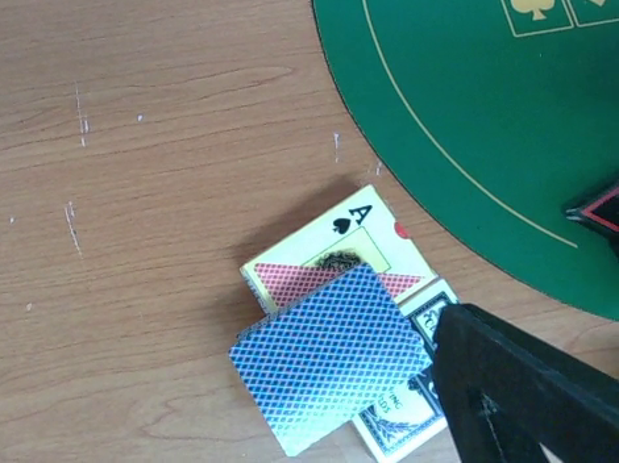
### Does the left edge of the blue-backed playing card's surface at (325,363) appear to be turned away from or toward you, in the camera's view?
Toward

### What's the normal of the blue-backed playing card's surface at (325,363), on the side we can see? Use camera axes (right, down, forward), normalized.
[0.20, -0.08, -0.98]

